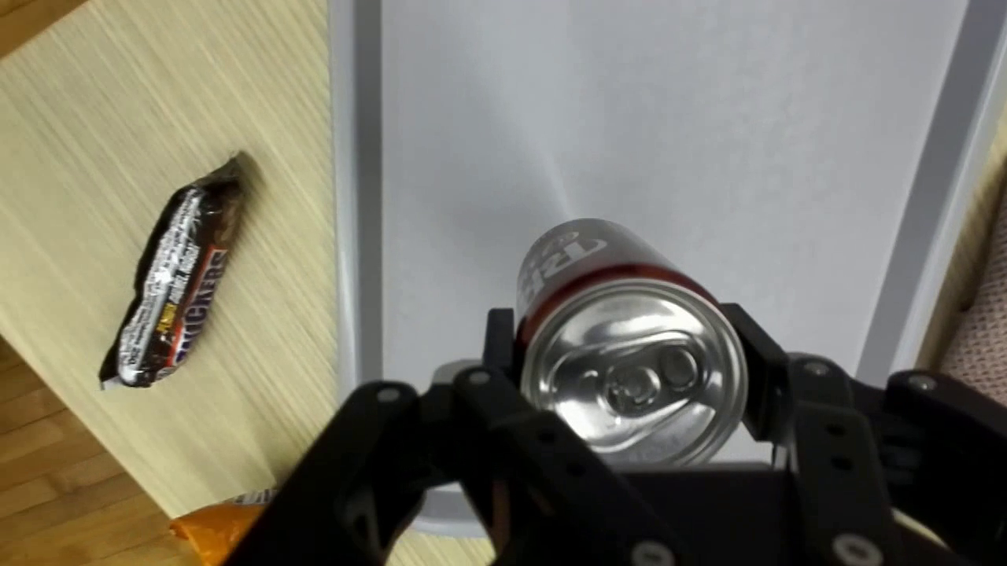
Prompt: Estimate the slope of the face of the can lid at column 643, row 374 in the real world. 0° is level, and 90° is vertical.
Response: 12°

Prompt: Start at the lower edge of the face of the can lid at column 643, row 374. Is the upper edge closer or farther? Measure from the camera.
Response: Closer

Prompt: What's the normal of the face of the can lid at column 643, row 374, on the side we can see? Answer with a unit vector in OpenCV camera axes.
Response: (-0.07, 0.15, -0.99)

